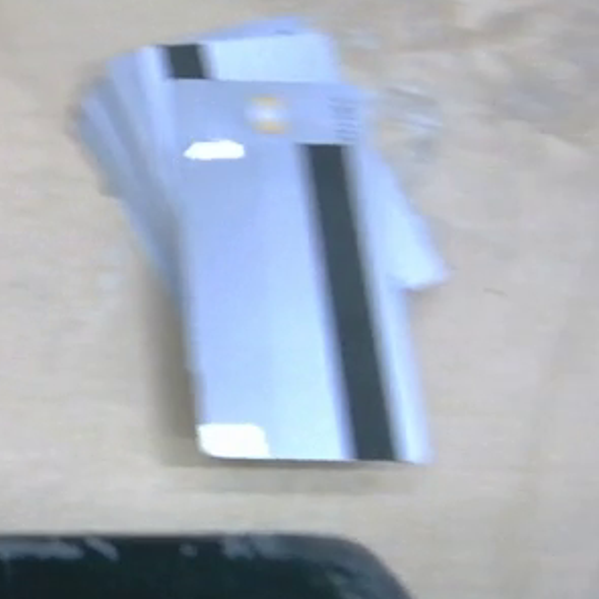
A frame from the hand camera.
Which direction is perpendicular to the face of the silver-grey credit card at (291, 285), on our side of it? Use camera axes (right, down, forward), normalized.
[0.43, -0.24, -0.87]
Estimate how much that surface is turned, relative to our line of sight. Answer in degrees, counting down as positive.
-17
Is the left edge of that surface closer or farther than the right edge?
Closer
